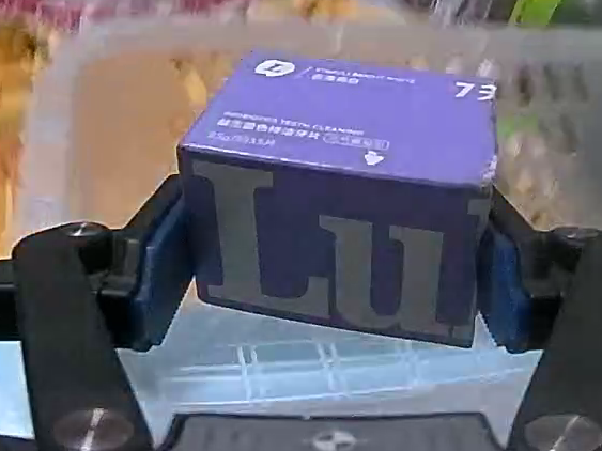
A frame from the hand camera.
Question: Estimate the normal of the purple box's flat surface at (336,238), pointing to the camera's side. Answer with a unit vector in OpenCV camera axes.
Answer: x=-0.22, y=0.48, z=-0.85

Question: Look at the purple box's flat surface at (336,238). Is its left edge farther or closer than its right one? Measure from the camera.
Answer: Farther

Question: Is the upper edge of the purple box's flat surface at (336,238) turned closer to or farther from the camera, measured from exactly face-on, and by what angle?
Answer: Closer to the camera by 30 deg

